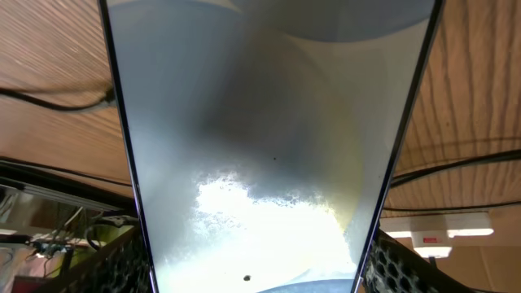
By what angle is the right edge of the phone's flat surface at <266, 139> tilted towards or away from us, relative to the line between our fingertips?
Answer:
1 degree towards us
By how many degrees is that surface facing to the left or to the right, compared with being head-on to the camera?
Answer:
0 degrees
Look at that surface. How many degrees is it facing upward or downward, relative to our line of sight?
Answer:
21 degrees downward
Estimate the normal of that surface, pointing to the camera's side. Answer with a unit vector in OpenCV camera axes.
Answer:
x=-0.03, y=0.39, z=-0.92
